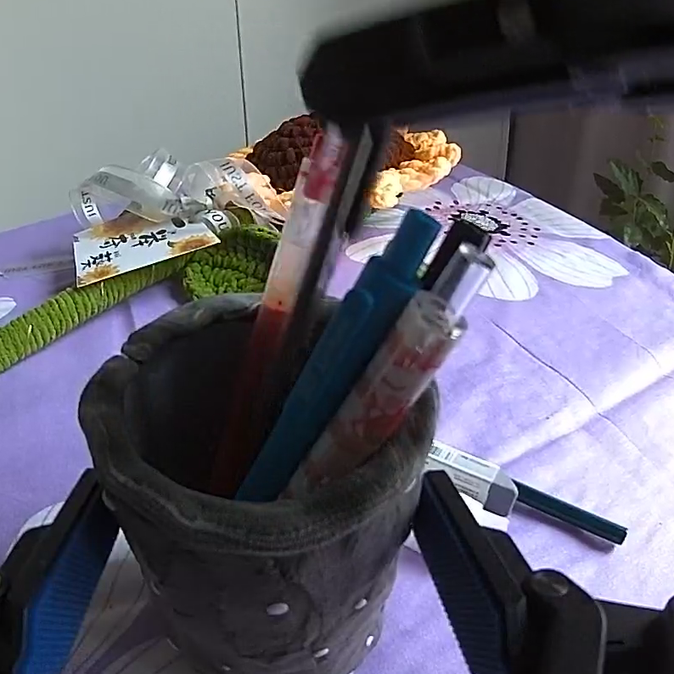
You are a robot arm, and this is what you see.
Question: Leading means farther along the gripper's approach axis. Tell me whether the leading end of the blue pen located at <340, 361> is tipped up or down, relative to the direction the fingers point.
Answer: down

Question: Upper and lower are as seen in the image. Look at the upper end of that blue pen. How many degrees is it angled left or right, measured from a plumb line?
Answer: 27 degrees right

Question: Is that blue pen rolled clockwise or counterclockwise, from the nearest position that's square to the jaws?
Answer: clockwise

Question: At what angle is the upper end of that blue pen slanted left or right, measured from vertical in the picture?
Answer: 33 degrees right

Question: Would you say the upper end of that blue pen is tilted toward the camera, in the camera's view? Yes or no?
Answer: yes

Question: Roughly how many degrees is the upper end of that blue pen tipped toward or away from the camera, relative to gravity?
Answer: 4 degrees away

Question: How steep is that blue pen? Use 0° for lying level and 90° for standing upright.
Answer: 62 degrees

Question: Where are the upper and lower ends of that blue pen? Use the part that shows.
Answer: <430, 216> and <245, 504>

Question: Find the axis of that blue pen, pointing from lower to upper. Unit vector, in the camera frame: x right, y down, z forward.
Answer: (0.47, -0.76, -0.44)

